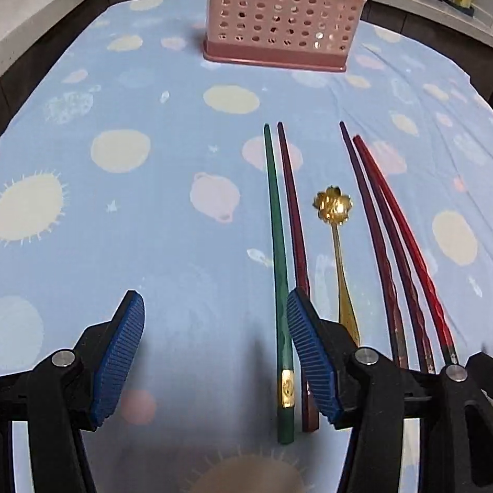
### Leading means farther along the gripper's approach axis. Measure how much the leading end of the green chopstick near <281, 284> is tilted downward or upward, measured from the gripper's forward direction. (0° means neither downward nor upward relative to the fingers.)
Up by 36°

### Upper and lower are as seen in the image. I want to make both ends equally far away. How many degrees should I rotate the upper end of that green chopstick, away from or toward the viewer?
Turn it toward the viewer by 33°

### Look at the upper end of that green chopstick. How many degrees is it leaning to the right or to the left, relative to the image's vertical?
Left by 3°

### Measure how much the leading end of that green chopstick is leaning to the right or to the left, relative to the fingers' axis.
Right by 4°

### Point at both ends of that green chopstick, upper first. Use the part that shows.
<266, 124> and <284, 444>

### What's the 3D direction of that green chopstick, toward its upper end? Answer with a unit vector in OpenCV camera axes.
(-0.01, -0.85, 0.53)

